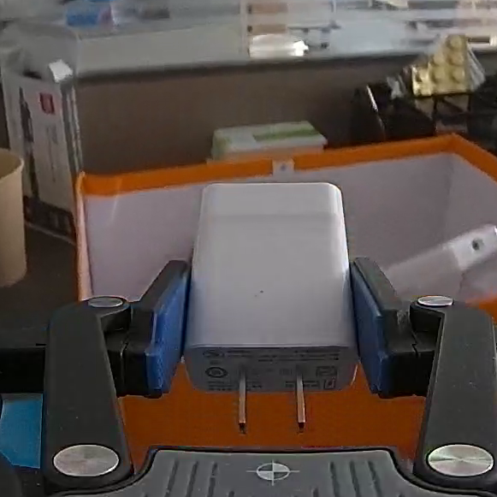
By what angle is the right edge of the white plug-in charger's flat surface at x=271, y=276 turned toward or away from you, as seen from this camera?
0 deg
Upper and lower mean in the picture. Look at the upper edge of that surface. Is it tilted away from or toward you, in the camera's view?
Away
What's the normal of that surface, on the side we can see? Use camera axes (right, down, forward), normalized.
x=-0.03, y=-0.67, z=-0.74
